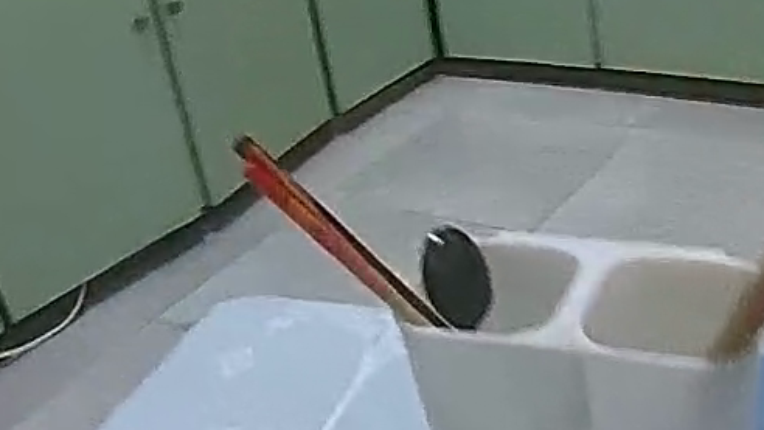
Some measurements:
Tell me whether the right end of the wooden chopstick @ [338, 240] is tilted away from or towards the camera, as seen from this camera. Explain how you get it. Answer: Ends: right [444, 335]; left [233, 144]
Axis, left to right (right, down, forward): (0.63, 0.60, 0.50)
Result: Away.
